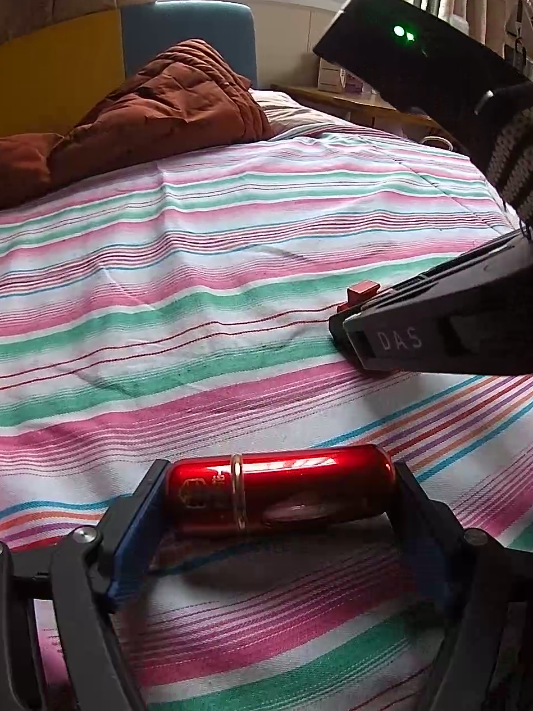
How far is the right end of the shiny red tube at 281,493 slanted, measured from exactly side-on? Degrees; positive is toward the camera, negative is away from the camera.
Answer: -4
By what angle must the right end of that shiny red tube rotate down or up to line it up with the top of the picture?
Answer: Turn it down by 6°
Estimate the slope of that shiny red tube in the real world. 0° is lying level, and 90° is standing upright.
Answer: 3°
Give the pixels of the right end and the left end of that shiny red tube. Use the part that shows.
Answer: 394,476 and 166,501
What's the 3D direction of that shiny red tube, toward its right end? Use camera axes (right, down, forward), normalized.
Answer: x=1.00, y=-0.08, z=0.06
